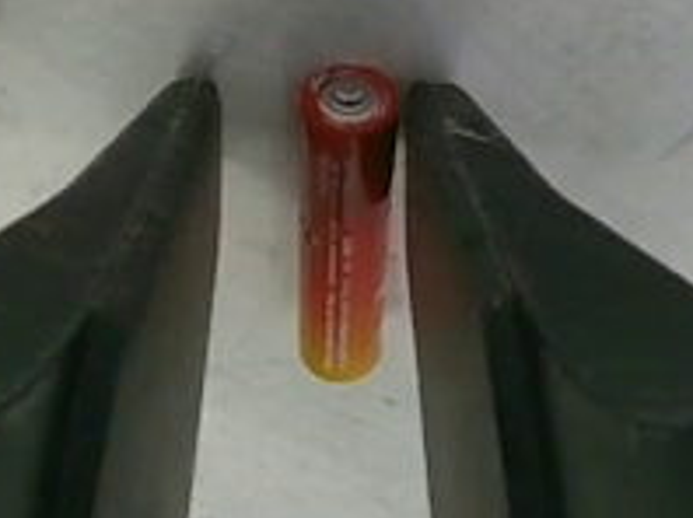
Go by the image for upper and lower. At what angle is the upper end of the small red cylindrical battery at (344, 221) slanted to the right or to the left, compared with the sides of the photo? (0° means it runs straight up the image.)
2° to the right

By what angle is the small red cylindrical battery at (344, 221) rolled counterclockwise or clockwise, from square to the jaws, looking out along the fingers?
1° clockwise

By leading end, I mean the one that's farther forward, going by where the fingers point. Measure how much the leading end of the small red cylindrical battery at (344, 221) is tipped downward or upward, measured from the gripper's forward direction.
72° upward

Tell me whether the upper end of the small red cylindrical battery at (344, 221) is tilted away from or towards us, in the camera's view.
towards us

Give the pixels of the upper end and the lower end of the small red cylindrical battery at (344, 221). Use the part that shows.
(348, 68) and (339, 380)

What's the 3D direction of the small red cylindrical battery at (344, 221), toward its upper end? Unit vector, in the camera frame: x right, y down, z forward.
[0.02, -0.71, -0.71]

